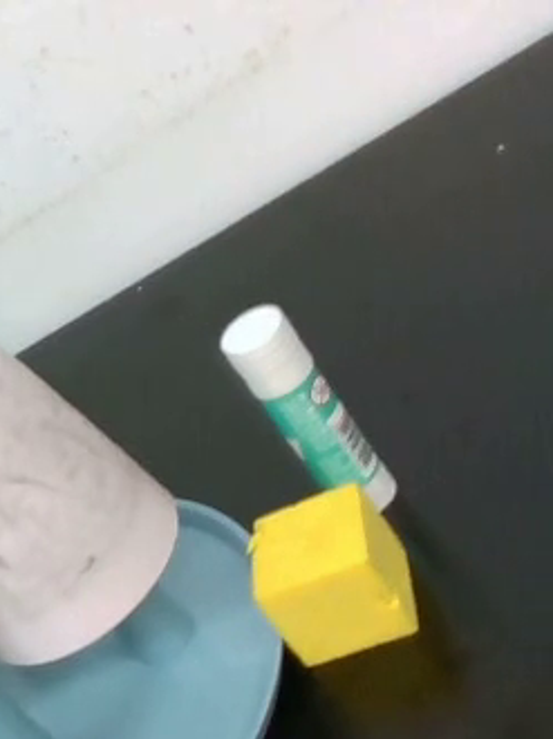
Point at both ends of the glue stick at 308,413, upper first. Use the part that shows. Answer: 234,319 and 385,508
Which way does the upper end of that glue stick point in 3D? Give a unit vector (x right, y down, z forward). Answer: x=-0.52, y=-0.68, z=-0.51
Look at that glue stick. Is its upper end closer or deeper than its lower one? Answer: closer
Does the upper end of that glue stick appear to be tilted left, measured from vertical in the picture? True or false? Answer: true
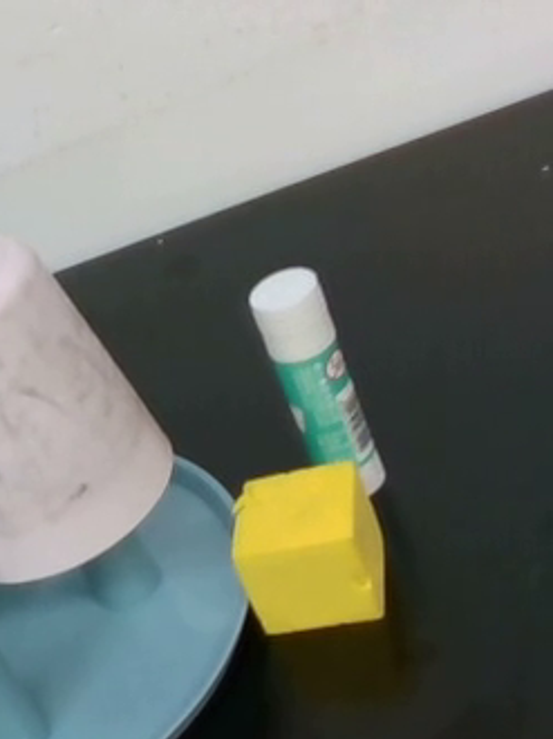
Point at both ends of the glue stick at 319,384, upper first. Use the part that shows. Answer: 273,274 and 365,495
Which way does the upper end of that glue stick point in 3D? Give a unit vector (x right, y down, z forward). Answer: x=-0.34, y=-0.79, z=-0.51
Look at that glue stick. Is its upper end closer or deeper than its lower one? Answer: closer
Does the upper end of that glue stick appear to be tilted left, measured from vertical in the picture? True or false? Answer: true
